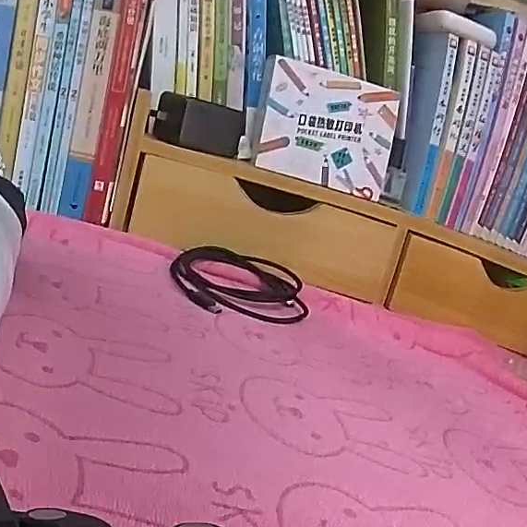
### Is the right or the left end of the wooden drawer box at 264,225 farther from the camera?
the right end

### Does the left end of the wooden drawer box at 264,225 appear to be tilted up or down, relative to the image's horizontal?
up

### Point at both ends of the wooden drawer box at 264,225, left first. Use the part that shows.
132,186 and 393,269

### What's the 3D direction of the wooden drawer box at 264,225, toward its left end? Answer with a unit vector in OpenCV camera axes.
[-0.93, -0.27, -0.26]

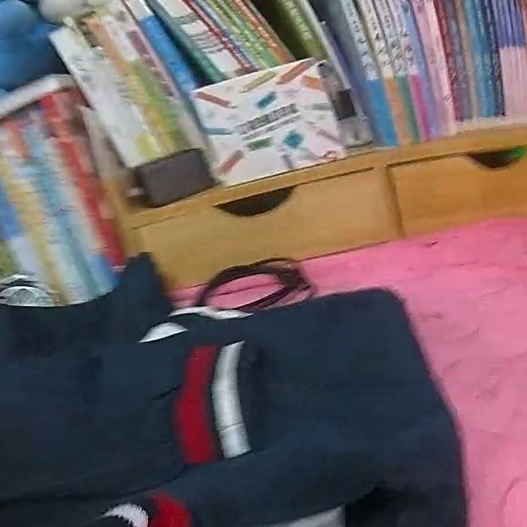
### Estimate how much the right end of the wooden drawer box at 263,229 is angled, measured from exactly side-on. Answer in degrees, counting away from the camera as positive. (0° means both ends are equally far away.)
-2

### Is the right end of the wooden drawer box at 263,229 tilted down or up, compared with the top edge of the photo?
up

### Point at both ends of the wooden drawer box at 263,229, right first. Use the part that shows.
393,204 and 132,261

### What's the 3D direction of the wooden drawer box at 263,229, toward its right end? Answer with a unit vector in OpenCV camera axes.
[0.97, -0.22, -0.05]

